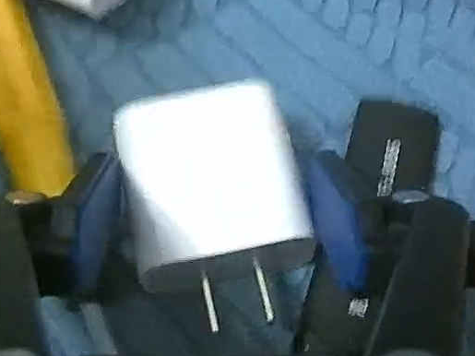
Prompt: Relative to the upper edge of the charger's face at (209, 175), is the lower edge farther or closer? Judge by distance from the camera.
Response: Closer.

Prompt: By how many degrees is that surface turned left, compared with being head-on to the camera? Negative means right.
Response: 4

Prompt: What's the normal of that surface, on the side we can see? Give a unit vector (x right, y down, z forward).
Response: (-0.03, -0.41, -0.91)

